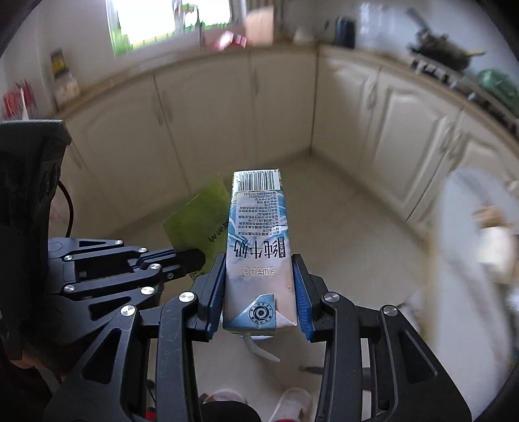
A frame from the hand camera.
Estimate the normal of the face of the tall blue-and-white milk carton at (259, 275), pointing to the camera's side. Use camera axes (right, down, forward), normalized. x=-0.07, y=-0.62, z=-0.79
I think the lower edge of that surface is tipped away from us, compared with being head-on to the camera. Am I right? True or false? false
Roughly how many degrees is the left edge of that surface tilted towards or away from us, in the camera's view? away from us by 4°
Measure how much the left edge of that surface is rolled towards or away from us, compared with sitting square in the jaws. away from us by 5°
